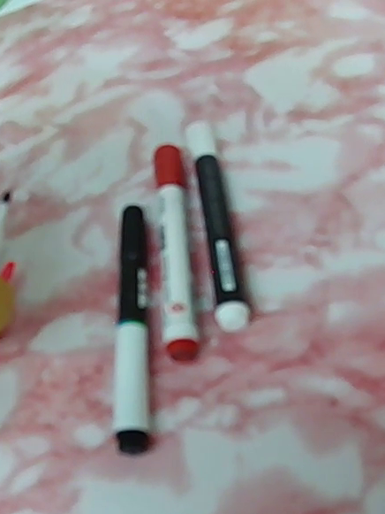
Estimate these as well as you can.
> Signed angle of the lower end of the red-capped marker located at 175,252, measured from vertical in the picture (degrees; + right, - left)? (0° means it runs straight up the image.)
4
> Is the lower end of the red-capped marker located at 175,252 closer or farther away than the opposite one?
closer
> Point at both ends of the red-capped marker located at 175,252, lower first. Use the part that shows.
182,361 and 168,145
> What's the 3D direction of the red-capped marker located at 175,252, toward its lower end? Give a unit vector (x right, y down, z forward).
[0.06, 0.78, -0.62]
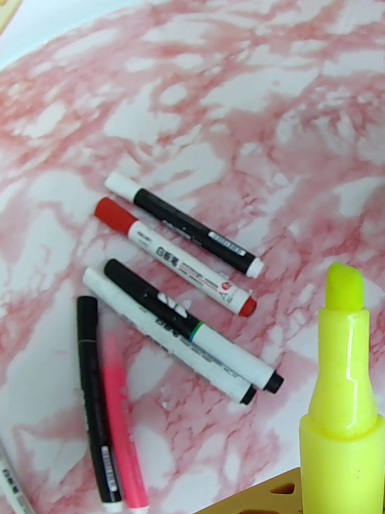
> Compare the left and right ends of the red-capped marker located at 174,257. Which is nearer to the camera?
right
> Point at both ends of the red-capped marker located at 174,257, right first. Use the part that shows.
254,311 and 98,203
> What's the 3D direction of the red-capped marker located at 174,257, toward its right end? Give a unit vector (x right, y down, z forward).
[0.80, 0.52, -0.29]
